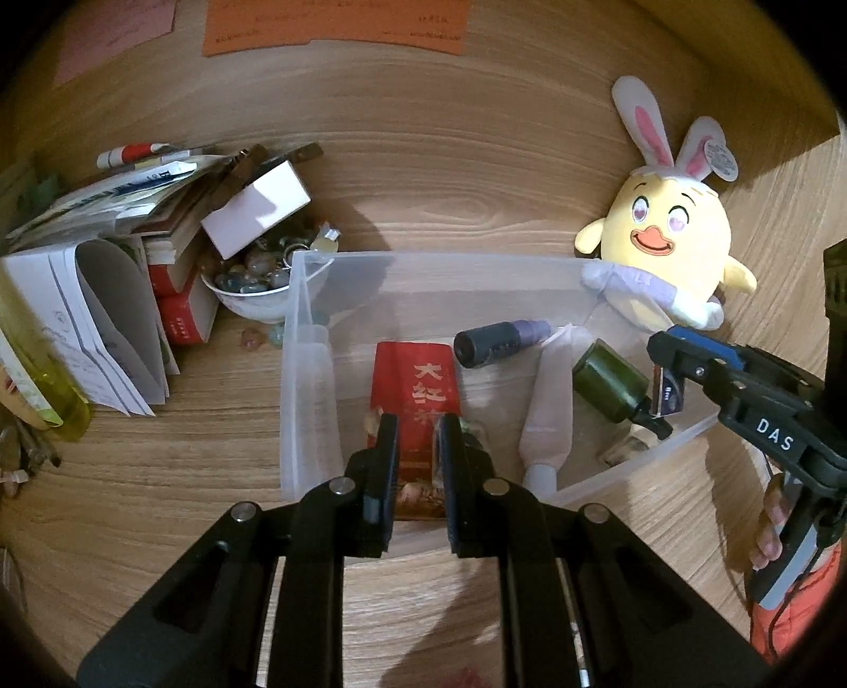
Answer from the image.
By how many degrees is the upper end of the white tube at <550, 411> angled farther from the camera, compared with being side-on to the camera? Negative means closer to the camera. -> 45
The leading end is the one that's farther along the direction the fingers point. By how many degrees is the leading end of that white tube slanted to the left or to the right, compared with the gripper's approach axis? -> Right by 24 degrees
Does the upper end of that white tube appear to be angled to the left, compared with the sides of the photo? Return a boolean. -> False
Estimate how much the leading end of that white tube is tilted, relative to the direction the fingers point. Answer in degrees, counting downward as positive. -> -25
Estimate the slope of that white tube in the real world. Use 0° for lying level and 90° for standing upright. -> 2 degrees
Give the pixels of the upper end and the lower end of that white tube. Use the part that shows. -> <559, 323> and <533, 498>
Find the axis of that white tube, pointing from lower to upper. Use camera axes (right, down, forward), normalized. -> [0.37, -0.60, 0.71]
